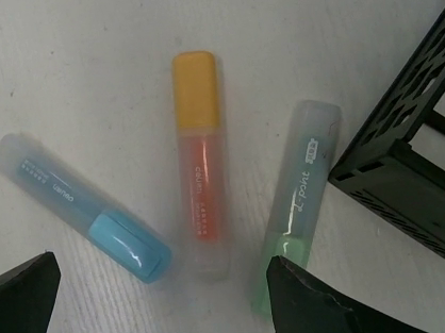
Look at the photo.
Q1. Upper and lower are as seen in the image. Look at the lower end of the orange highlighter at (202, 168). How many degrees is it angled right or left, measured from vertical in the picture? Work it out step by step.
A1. Ends: lower (211, 278); upper (193, 51)
Result: right by 4°

